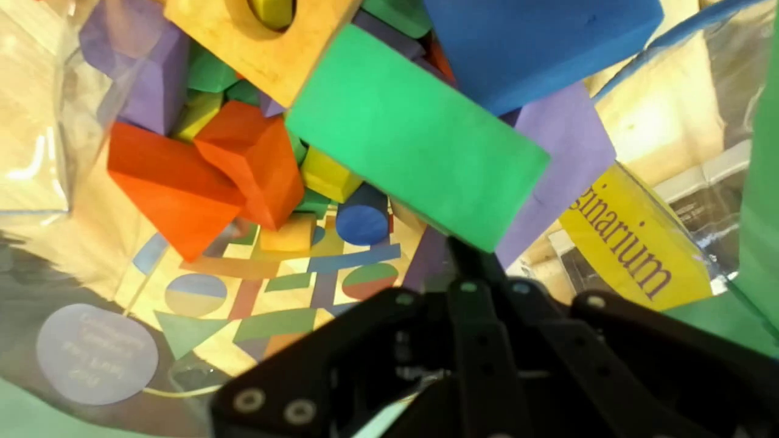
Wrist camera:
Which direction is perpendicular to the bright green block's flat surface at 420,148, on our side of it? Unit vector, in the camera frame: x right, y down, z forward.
x=-0.03, y=0.06, z=-1.00

